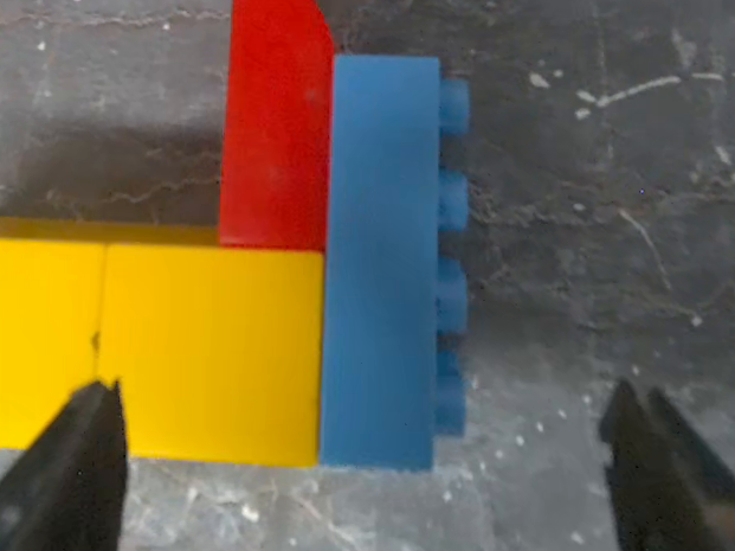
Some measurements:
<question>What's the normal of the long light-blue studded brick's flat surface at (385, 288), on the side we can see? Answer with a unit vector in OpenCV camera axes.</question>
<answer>x=-0.09, y=0.14, z=-0.99</answer>
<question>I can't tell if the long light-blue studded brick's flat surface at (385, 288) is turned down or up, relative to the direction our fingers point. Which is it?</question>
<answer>up</answer>
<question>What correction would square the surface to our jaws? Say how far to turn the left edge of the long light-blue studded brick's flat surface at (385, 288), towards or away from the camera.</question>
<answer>turn it 4° towards the camera</answer>
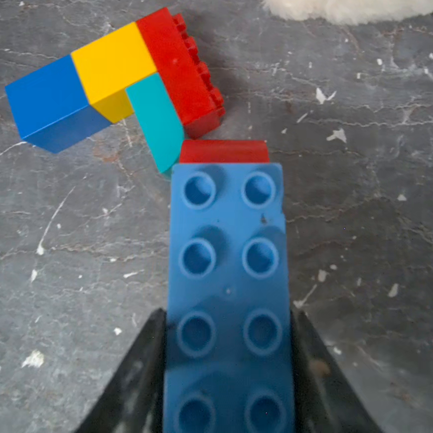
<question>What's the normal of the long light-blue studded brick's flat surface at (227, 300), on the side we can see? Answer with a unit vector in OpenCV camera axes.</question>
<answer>x=-0.04, y=-0.04, z=-1.00</answer>
